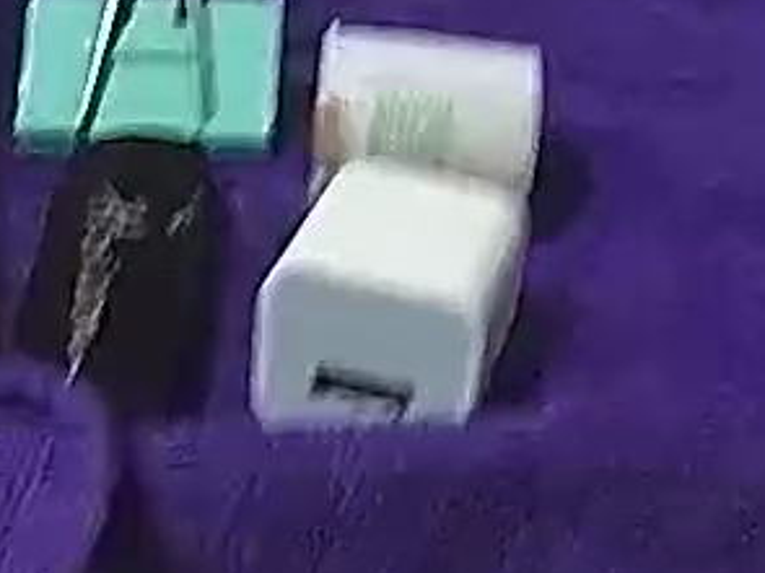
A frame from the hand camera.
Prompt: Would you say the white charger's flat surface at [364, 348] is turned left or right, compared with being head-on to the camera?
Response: left

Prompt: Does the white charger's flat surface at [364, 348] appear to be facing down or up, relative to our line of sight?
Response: down

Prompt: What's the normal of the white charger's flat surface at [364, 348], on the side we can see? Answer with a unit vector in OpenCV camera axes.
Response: (-0.22, 0.45, -0.86)

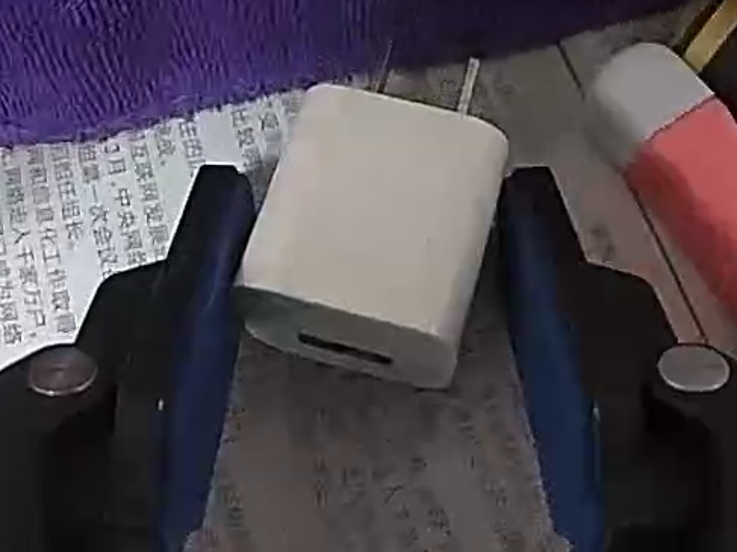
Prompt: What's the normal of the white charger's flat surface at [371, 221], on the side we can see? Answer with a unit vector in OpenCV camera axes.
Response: (0.04, -0.30, -0.95)

